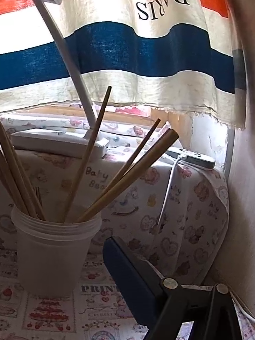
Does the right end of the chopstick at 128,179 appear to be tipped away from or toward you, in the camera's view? Toward me.
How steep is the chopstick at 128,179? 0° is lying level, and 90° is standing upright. 53 degrees.
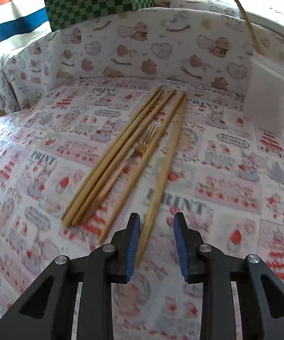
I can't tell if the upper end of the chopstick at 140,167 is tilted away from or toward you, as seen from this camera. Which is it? Away from me.
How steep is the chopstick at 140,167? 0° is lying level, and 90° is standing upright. 0 degrees.
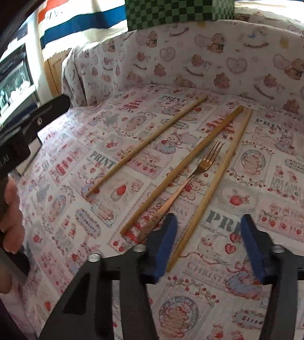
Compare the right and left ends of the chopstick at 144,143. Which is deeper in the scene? The right end.
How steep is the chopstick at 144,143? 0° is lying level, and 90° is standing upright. 0 degrees.
